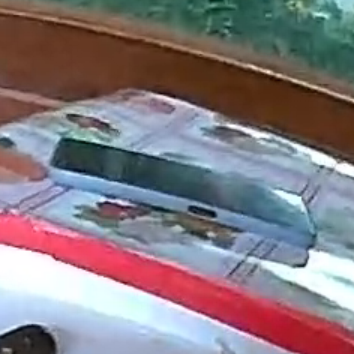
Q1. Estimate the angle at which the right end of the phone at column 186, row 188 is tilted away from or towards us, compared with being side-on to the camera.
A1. away from us by 4°

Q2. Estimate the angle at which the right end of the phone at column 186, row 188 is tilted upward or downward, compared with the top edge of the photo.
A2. downward by 15°

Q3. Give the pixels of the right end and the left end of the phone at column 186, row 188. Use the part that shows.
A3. column 319, row 227 and column 51, row 156

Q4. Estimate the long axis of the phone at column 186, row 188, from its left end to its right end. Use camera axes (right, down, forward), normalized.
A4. [0.97, 0.24, 0.05]

